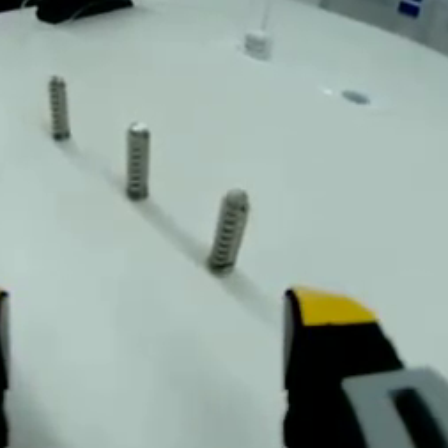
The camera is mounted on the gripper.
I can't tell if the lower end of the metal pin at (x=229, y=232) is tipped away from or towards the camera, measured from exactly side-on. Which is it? away
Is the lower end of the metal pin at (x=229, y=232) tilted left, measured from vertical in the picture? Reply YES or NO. YES
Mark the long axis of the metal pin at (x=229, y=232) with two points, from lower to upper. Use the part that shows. (x=218, y=273) and (x=239, y=189)
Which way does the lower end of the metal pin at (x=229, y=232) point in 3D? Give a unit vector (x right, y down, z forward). x=-0.15, y=0.71, z=0.68
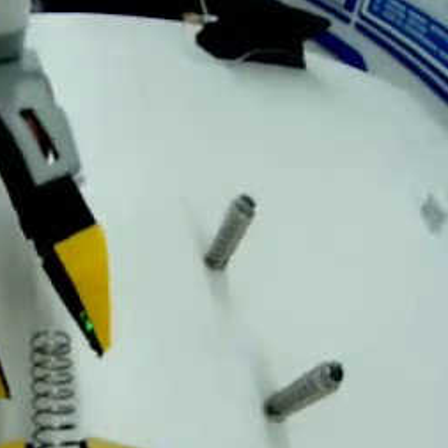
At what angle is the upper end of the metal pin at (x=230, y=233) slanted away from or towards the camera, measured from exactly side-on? 43° towards
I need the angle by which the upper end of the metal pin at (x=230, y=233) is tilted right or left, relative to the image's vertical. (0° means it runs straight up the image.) 27° right
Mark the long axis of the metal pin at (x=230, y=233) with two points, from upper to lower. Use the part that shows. (x=248, y=196) and (x=211, y=268)
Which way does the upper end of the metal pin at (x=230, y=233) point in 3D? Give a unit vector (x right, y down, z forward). x=0.34, y=-0.67, z=-0.66
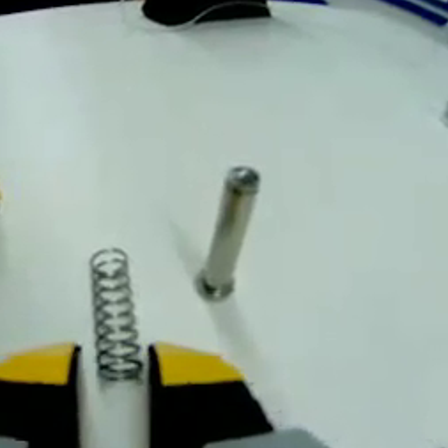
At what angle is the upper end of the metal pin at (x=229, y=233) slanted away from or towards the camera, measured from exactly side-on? 46° towards
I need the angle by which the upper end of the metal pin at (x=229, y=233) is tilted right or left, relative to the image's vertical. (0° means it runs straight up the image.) 15° right
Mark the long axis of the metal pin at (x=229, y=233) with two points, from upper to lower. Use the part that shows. (x=245, y=167) and (x=210, y=299)
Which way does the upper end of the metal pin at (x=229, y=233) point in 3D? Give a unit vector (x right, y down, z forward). x=0.17, y=-0.71, z=-0.68
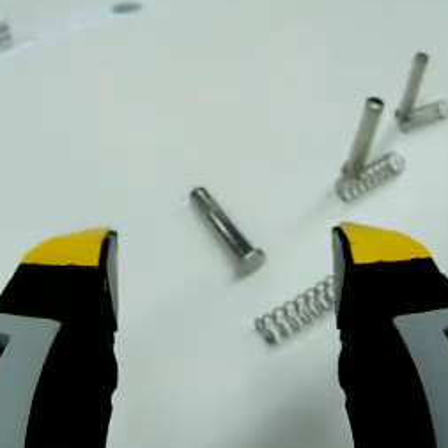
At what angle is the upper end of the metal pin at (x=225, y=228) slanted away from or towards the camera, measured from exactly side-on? 34° away
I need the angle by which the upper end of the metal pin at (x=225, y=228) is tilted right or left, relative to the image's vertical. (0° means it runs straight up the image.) 38° left
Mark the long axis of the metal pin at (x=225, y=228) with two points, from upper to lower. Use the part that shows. (x=194, y=188) and (x=257, y=268)
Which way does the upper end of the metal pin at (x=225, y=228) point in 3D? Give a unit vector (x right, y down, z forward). x=-0.50, y=-0.66, z=0.55
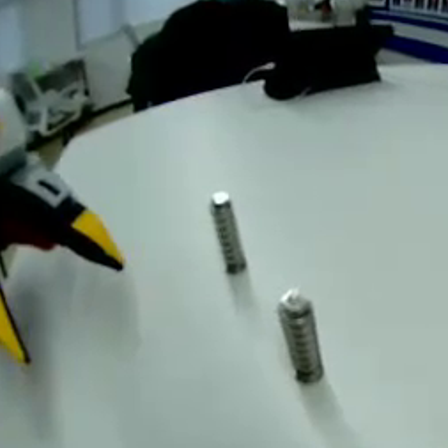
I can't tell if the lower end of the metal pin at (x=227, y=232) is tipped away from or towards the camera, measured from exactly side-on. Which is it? away
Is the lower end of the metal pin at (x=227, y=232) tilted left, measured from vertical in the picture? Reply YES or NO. NO
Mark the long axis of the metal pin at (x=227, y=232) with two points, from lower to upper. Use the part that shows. (x=238, y=272) and (x=217, y=192)
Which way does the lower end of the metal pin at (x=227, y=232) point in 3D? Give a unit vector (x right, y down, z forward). x=0.22, y=0.81, z=0.54
